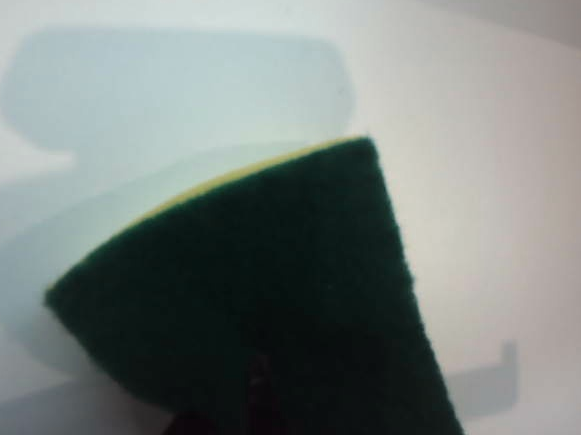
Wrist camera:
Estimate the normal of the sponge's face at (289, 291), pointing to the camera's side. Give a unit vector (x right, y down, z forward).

[0.43, -0.01, -0.90]

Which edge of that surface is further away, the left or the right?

the right edge

